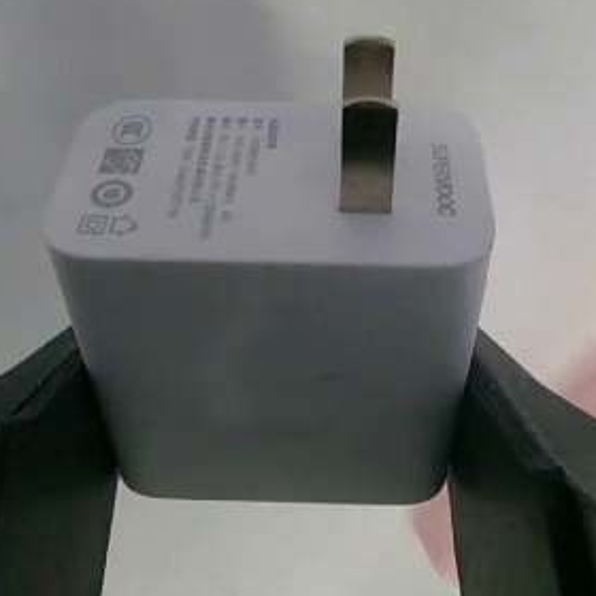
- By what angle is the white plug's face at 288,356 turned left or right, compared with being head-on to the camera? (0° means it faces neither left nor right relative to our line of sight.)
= 5 degrees left
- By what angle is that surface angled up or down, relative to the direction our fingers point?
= 7 degrees up
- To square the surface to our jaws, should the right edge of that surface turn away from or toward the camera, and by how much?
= Turn it 1 degree away from the camera
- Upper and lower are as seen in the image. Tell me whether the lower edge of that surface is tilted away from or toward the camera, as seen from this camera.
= Away
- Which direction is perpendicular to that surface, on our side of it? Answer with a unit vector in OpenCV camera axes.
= (-0.05, 0.75, -0.66)
